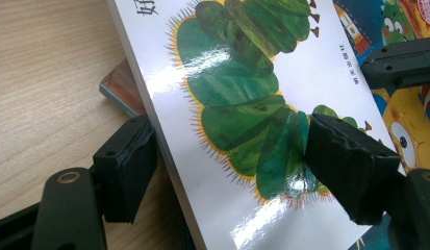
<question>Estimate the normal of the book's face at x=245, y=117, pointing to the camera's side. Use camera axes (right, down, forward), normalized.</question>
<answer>x=0.38, y=-0.18, z=-0.91</answer>
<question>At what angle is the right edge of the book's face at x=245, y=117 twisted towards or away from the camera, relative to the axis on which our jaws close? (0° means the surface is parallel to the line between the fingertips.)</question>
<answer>Away by 21°.</answer>
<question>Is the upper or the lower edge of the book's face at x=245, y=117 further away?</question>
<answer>Upper.</answer>
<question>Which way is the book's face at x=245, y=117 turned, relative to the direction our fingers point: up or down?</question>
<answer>Up.</answer>
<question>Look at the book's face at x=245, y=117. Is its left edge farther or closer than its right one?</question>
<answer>Closer.</answer>
